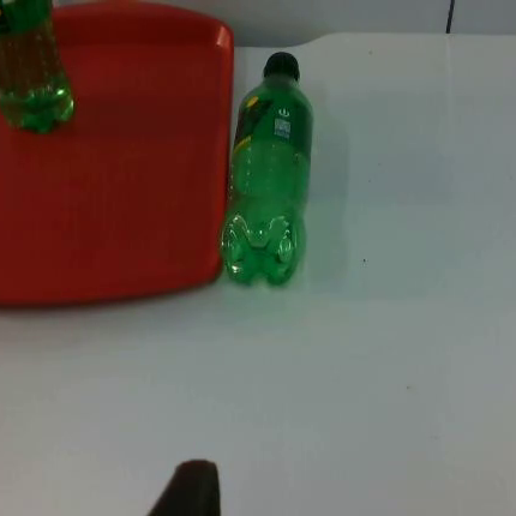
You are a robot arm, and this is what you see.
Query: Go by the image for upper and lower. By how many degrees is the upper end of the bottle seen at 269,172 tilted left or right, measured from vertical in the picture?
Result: 5 degrees right.
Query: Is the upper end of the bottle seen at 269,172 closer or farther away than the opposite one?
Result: Farther away.
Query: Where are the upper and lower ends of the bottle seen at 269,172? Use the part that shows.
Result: 280,52 and 260,284
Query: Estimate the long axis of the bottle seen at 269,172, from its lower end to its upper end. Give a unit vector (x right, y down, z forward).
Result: (0.07, -0.79, 0.61)
